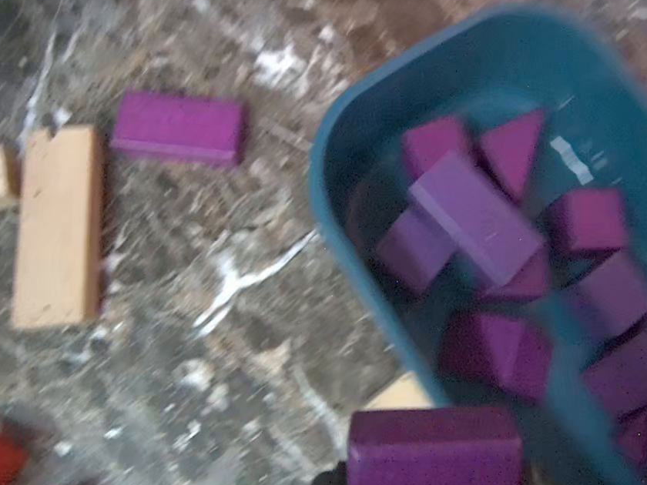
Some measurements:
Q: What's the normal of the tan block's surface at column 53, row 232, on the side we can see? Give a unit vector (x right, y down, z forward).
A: x=-0.03, y=-0.24, z=-0.97
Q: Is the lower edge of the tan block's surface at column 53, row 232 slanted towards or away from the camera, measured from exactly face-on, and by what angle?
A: towards by 17 degrees
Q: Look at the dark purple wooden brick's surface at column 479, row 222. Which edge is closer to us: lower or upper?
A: lower
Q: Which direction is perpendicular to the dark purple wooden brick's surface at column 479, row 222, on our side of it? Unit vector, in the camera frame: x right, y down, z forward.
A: x=-0.04, y=-0.22, z=-0.97
